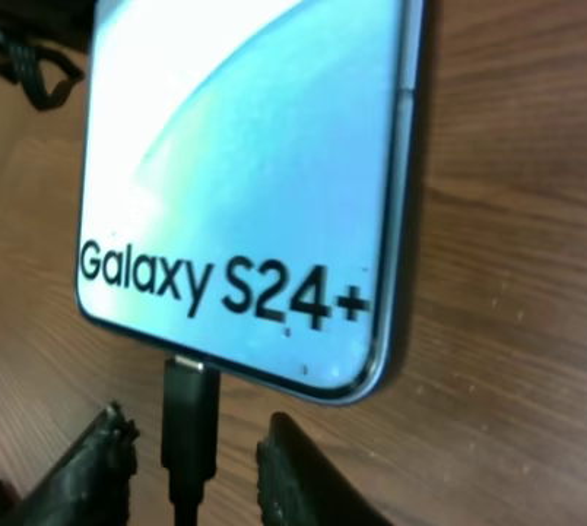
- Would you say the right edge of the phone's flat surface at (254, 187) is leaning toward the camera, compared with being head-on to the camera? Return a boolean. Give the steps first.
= Normal (right, down, forward): (-0.54, -0.05, -0.84)
Result: True
